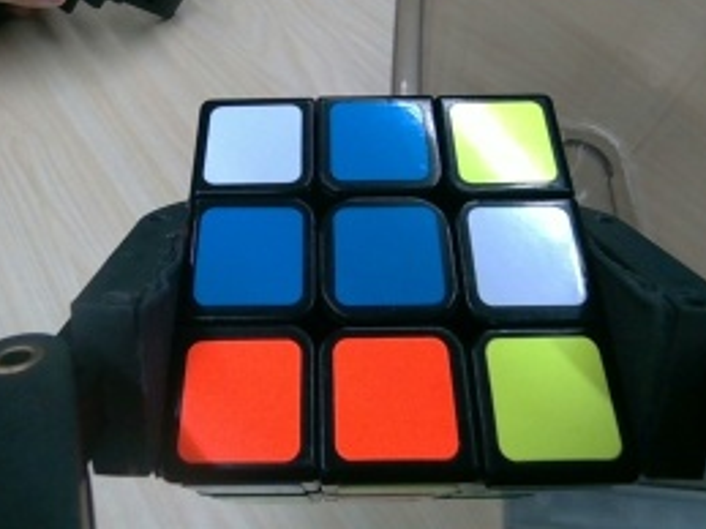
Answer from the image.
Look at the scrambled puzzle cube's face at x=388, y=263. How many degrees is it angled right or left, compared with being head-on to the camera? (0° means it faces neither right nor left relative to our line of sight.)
5° right.
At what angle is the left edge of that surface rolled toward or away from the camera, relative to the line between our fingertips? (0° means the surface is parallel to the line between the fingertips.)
2° away.
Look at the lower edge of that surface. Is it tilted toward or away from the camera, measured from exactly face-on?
Toward.
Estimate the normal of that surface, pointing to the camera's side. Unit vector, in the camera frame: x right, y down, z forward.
[0.02, -0.43, -0.90]
